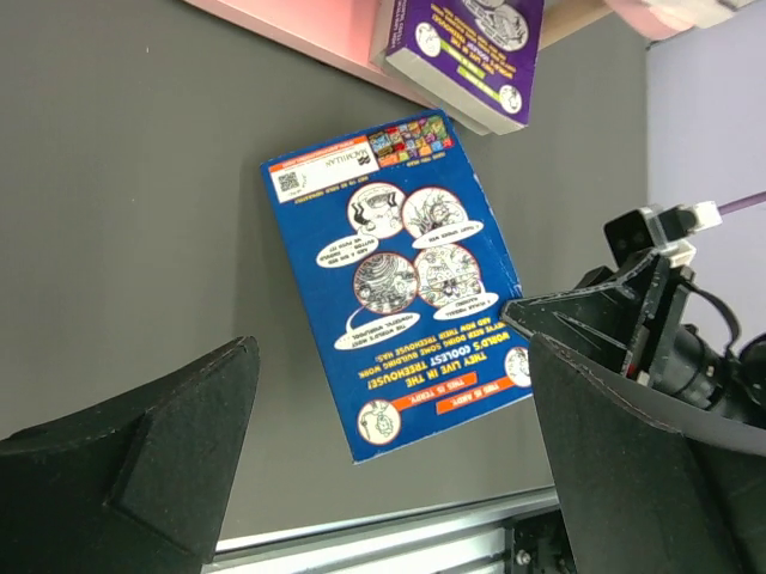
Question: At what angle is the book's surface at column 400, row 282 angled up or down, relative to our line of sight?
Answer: up by 17°

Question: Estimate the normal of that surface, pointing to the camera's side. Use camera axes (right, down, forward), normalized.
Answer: (0.04, -0.28, -0.96)

